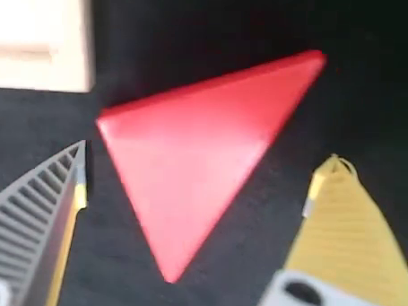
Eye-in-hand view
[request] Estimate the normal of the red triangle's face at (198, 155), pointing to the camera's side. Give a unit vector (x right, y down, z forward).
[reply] [-0.03, 0.51, -0.86]
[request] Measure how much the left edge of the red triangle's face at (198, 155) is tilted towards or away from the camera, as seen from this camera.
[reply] 3° away from the camera.
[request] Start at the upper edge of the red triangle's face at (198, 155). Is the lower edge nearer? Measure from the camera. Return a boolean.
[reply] False
